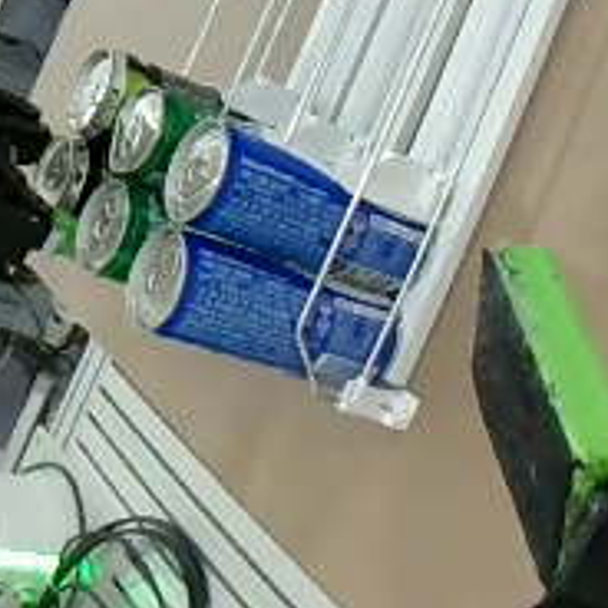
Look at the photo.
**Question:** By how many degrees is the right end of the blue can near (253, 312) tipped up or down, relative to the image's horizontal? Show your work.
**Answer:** Ends: right (377, 353); left (130, 270)
Result: Down by 19°

